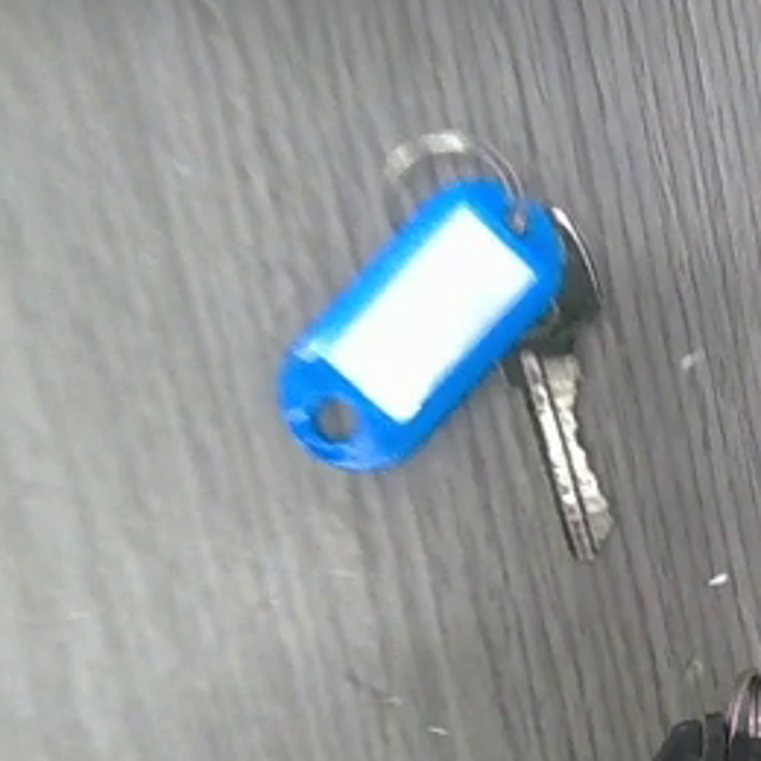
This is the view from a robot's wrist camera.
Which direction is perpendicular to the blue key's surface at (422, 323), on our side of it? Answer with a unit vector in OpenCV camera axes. [-0.12, -0.08, -0.99]
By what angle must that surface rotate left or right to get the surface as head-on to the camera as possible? Turn it 5° right.
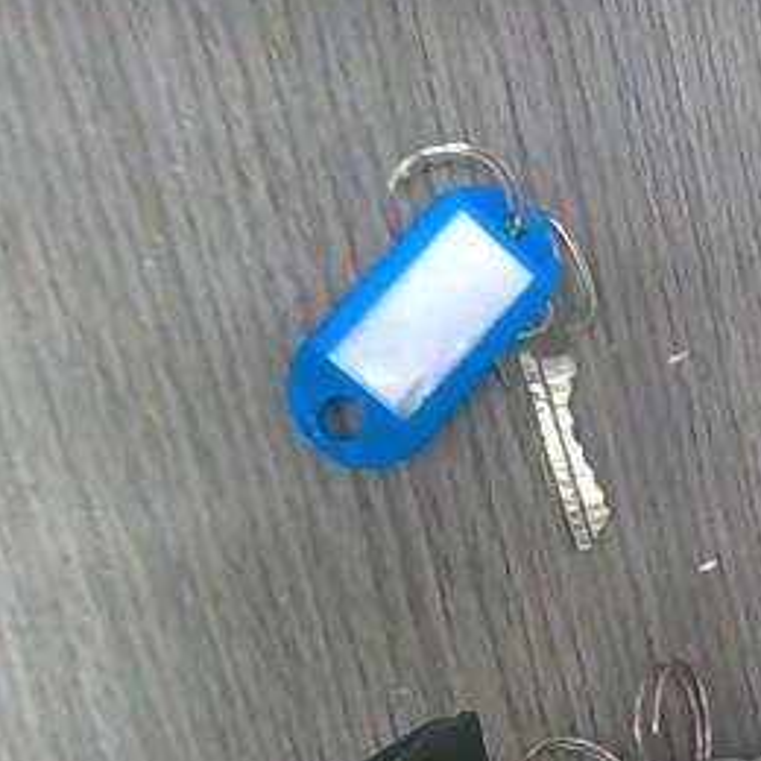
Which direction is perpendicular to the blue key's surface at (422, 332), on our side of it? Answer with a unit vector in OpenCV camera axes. [-0.01, -0.10, -0.99]
